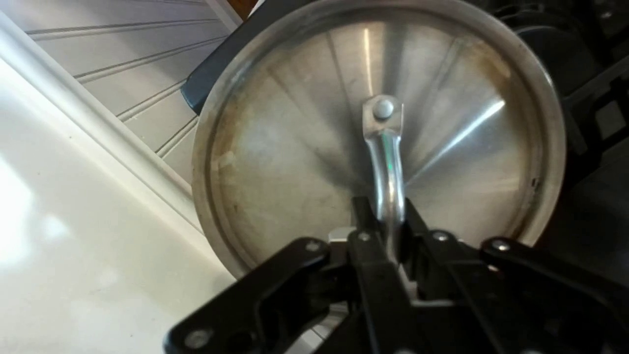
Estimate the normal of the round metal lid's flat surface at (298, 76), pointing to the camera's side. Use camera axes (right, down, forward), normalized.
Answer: x=-0.04, y=0.37, z=-0.93
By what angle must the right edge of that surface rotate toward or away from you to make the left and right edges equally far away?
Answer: turn it 5 degrees away from me
